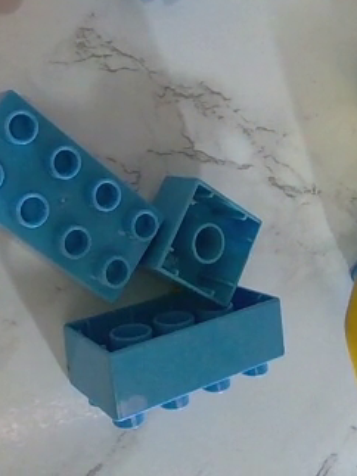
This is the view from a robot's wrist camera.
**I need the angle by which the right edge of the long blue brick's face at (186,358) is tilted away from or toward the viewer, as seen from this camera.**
36° away

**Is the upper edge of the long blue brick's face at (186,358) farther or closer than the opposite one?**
Closer

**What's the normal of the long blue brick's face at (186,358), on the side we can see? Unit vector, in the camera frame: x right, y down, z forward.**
(0.56, 0.10, -0.82)

